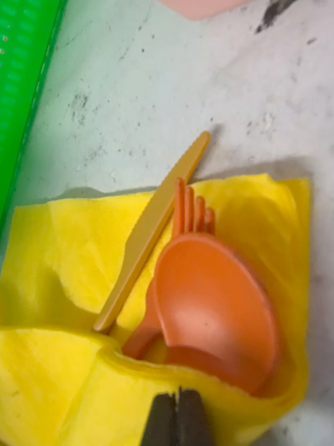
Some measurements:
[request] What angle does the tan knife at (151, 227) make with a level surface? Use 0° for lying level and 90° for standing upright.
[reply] 1 degree
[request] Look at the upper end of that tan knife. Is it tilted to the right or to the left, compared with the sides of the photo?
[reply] Right
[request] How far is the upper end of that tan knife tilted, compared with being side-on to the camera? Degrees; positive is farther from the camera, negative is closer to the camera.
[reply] -22
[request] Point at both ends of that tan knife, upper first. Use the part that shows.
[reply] (201, 128) and (98, 331)
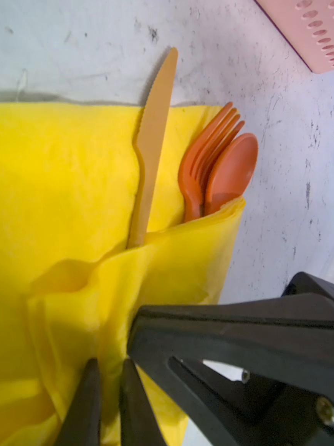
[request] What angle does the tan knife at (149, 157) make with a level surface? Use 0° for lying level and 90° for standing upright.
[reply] 0 degrees
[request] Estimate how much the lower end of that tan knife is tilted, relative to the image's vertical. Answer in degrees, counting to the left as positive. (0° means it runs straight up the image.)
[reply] 9
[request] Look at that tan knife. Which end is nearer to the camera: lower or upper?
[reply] Lower
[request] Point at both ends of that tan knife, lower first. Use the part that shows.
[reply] (135, 250) and (166, 46)
